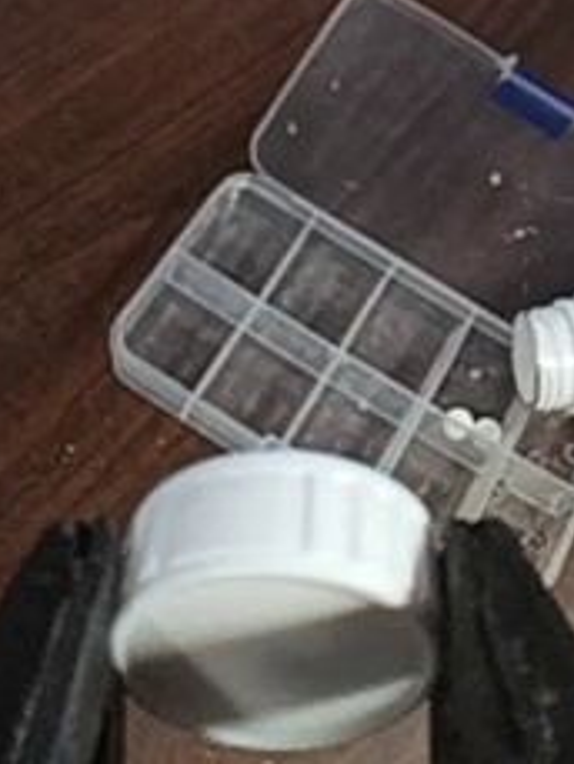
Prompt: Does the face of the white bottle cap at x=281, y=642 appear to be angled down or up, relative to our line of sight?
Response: Down

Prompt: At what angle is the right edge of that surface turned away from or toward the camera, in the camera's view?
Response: 3° toward the camera

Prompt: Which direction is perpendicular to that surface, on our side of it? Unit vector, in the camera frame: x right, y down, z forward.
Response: x=-0.03, y=0.64, z=-0.77

